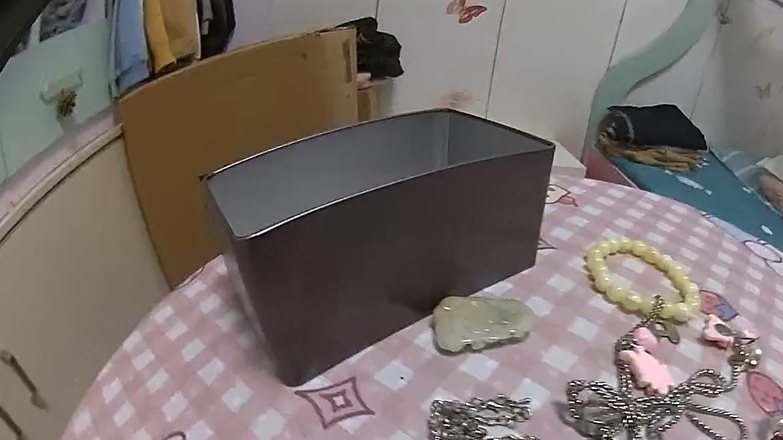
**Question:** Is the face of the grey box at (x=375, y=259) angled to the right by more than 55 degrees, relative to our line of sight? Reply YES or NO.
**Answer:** NO

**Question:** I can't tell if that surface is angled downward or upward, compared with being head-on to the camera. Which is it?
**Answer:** down

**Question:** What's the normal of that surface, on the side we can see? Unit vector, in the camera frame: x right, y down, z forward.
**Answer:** [0.50, 0.36, -0.79]

